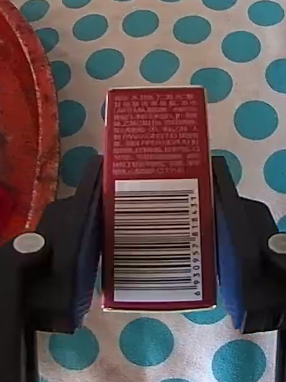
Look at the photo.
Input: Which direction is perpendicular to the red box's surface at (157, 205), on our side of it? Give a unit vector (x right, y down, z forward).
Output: (-0.04, -0.18, -0.98)
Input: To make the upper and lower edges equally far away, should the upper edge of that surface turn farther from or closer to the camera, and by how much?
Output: turn it closer to the camera by 8 deg
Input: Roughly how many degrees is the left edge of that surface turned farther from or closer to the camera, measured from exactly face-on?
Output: farther by 1 deg
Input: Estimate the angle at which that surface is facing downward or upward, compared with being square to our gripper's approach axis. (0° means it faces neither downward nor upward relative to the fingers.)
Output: up by 44 deg
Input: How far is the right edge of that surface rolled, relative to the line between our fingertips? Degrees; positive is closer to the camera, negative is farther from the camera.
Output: 2
